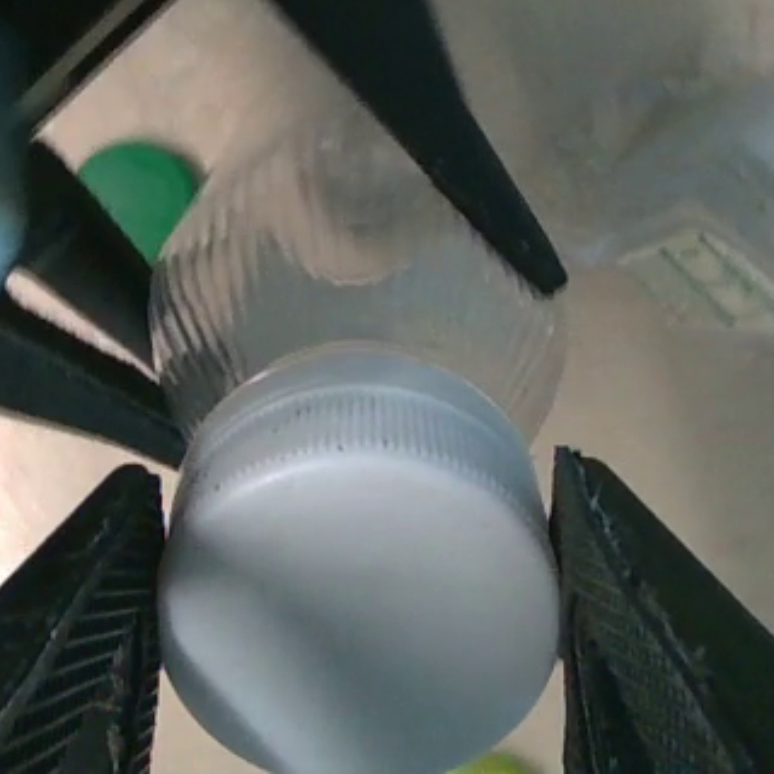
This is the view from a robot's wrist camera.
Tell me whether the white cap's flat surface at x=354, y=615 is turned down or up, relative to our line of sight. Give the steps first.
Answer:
Normal (right, down, forward): (0.03, 0.43, -0.90)
Result: Down
